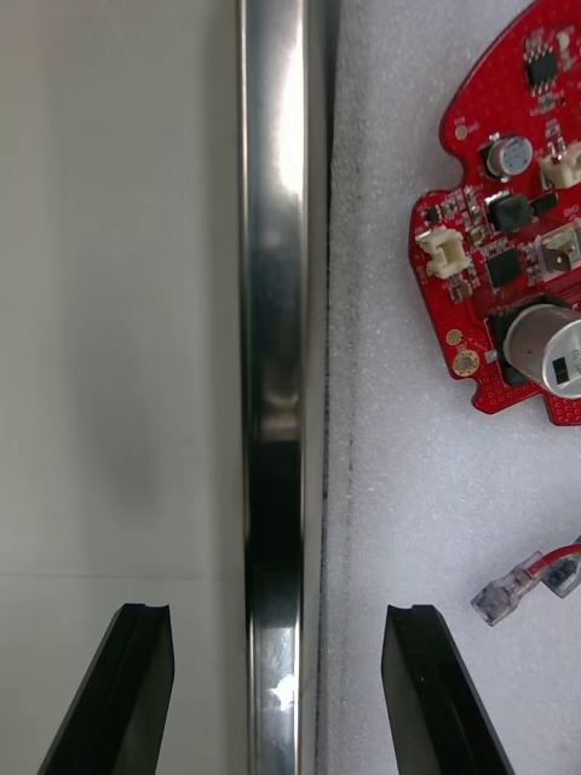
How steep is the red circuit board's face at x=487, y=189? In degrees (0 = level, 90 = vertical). 10°
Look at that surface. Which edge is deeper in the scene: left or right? right
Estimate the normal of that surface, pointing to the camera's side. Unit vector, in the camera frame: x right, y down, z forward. (0.09, 0.37, -0.93)
